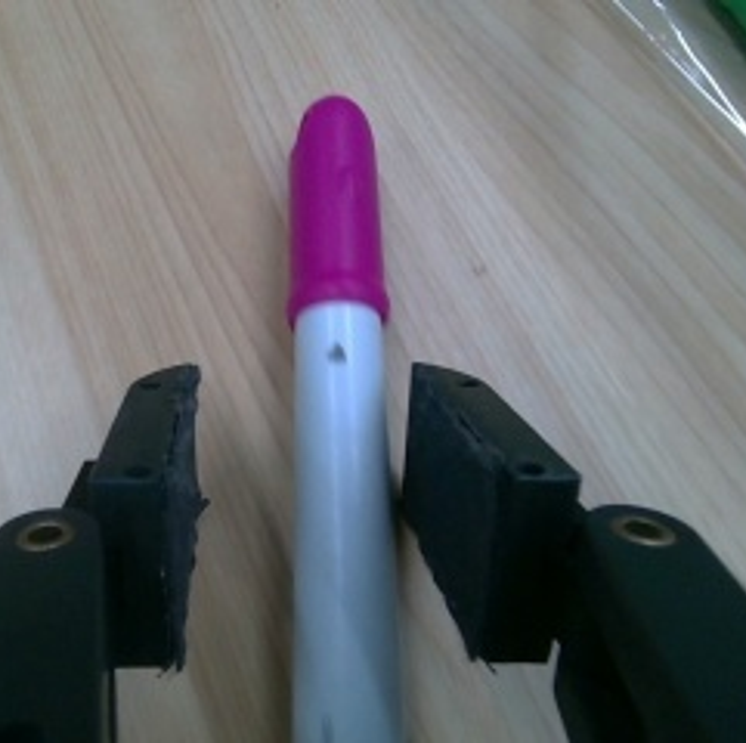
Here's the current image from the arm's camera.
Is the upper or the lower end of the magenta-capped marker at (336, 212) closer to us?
Lower
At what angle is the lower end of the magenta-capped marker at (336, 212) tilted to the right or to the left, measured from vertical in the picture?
3 deg right
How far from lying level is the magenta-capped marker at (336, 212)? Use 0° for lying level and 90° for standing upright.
4 deg
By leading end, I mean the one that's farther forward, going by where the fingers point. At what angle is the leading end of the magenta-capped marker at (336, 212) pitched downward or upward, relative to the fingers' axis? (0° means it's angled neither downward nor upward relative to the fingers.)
45 deg up
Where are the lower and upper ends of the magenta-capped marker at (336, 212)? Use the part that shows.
(341, 320) and (329, 97)
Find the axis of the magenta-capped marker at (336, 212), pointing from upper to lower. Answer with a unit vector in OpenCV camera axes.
(0.06, 0.89, -0.45)
